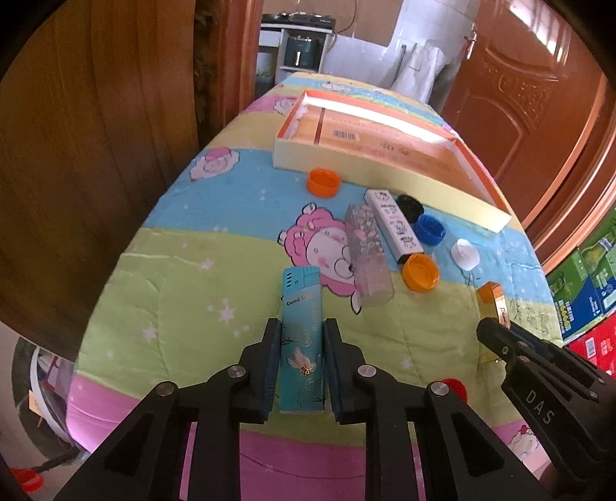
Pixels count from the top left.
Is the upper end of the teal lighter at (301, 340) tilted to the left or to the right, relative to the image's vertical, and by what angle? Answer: 0°.
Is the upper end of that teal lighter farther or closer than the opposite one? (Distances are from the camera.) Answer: Farther.
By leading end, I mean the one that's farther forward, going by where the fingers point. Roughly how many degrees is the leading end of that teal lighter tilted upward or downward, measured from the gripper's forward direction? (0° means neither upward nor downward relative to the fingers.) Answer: Upward by 43°.
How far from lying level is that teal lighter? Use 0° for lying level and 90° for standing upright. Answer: 3°.
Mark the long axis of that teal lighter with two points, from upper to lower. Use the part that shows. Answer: (301, 266) and (301, 413)
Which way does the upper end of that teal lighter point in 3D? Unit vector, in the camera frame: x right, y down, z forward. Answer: (-0.02, -0.82, 0.57)
